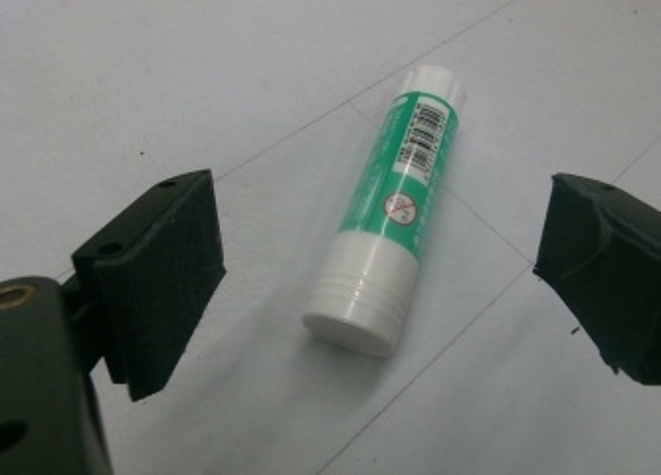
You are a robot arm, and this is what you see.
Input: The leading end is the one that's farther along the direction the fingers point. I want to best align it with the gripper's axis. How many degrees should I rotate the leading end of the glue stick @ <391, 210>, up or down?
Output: turn it down by 47 deg
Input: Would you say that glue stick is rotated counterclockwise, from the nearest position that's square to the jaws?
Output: no
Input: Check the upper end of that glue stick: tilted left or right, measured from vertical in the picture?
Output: right
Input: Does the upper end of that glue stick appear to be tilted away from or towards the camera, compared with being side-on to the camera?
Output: away
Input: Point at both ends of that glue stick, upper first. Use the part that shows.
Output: <439, 67> and <346, 346>
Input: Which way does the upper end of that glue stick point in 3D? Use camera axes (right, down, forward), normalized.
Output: x=0.33, y=-0.86, z=0.39
